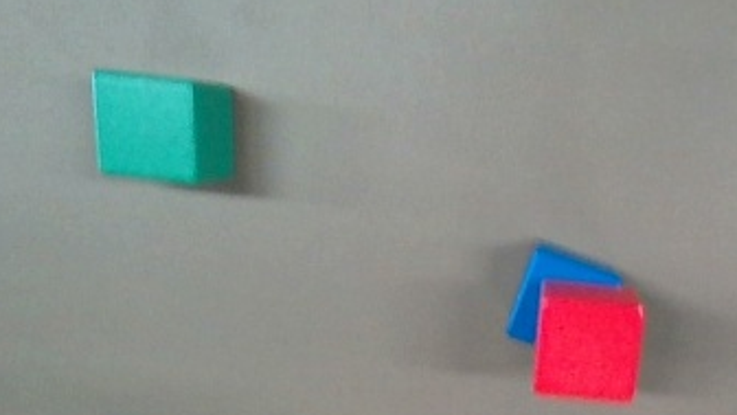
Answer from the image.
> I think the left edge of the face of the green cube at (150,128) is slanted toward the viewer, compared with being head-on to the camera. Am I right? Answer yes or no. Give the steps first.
Normal (right, down, forward): [-0.21, 0.07, -0.97]
Result: No
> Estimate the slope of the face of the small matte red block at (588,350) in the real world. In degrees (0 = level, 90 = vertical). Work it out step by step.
Normal (right, down, forward): [-0.13, 0.09, -0.99]
Up: [-0.21, 0.09, -0.97]
Result: 5°
